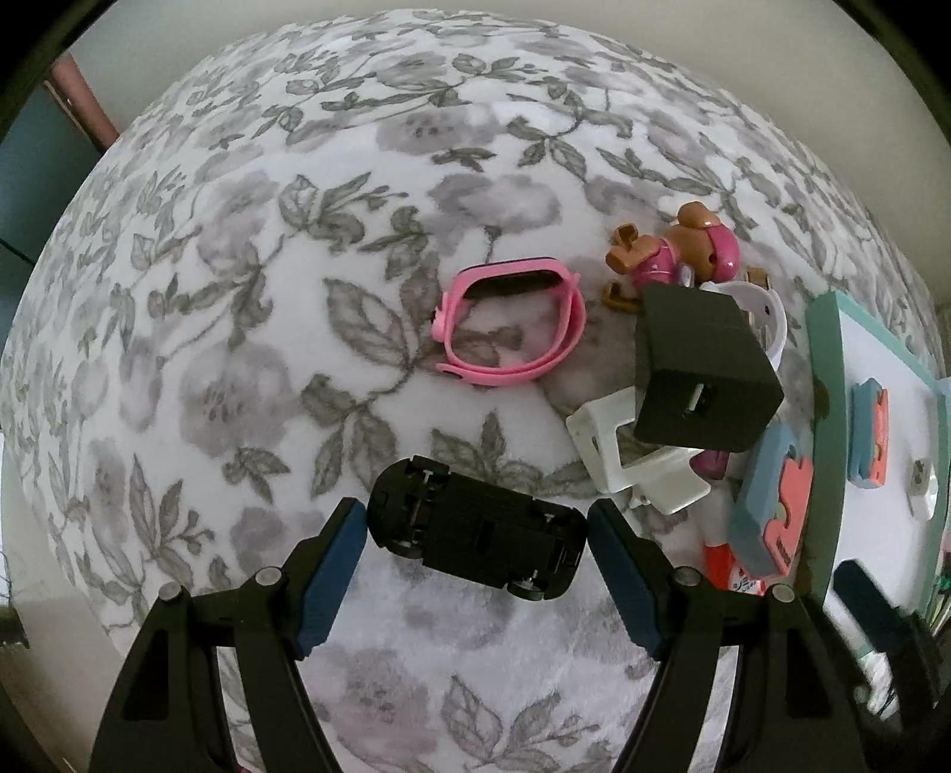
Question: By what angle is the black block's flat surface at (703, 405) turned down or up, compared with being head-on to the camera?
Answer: down by 45°

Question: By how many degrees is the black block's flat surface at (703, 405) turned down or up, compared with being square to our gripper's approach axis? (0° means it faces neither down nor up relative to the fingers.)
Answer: down by 31°

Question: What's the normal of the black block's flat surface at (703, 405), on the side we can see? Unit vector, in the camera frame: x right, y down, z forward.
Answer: x=-0.26, y=0.66, z=-0.71

